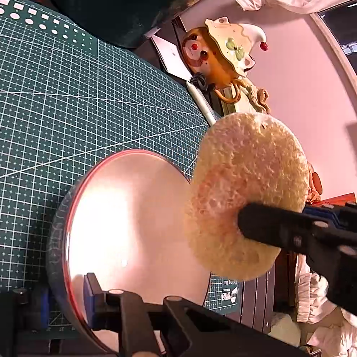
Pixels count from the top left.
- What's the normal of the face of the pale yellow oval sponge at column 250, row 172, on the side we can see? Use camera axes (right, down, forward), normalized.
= (-0.39, 0.22, -0.89)
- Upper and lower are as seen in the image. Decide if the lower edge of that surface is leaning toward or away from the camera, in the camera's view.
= Away.
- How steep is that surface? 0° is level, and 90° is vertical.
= 83°.
